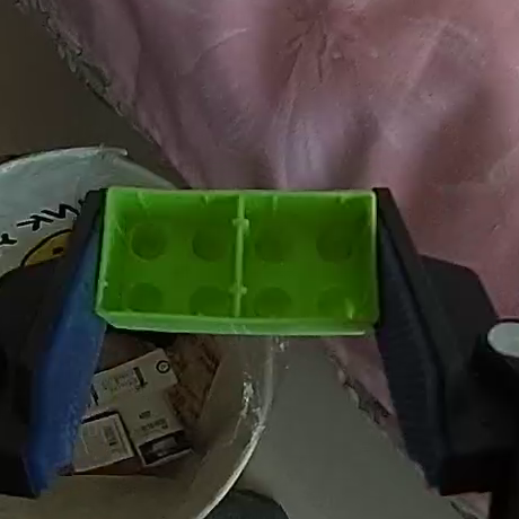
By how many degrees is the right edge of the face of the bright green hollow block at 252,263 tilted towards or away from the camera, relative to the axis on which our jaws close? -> towards the camera by 5 deg
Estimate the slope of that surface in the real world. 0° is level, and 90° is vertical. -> 10 deg
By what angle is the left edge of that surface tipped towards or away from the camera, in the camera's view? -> away from the camera by 4 deg
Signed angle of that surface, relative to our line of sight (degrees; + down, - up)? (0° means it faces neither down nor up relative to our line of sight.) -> -11
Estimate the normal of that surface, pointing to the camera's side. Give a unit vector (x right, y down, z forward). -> x=-0.06, y=-0.19, z=-0.98
